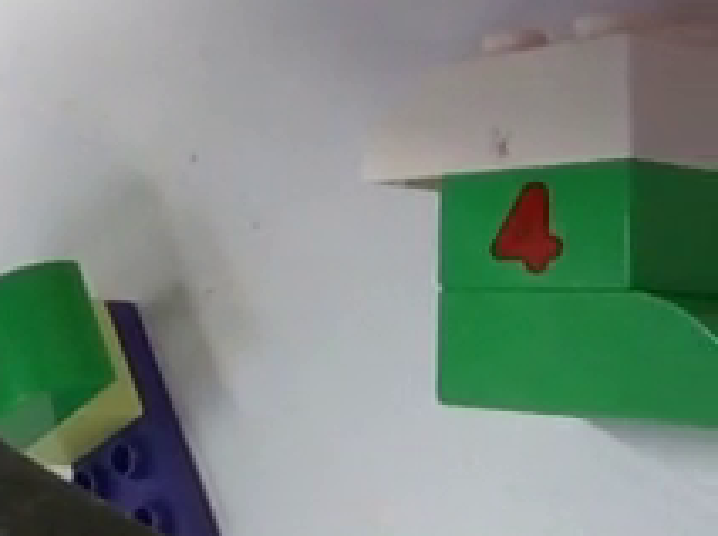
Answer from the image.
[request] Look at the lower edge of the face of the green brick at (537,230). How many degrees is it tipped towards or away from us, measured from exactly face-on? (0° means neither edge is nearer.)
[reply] towards by 6°
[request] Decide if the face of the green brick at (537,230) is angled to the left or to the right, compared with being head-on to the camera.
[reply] left
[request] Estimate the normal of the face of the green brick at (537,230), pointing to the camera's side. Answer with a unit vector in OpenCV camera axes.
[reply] [-0.67, -0.07, -0.74]
